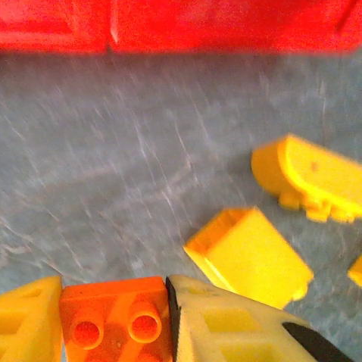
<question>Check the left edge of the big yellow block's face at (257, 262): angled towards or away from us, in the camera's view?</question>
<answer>Towards us.</answer>
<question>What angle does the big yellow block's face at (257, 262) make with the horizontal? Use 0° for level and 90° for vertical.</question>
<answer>0 degrees.</answer>
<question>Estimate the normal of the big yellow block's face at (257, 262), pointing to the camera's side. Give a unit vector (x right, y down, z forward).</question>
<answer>[0.27, -0.10, -0.96]</answer>
